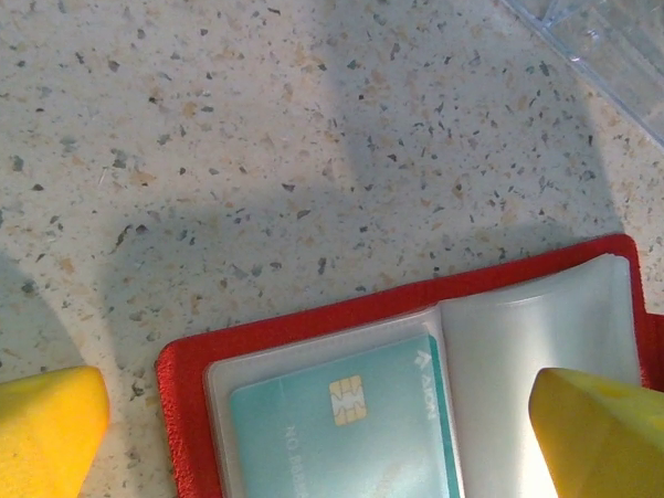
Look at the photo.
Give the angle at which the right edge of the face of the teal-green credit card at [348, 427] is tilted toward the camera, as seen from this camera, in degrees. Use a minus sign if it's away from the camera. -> -25
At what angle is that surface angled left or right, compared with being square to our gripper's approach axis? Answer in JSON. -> {"direction": "right", "degrees": 21}
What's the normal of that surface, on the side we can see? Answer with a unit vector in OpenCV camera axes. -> [0.36, 0.03, -0.93]
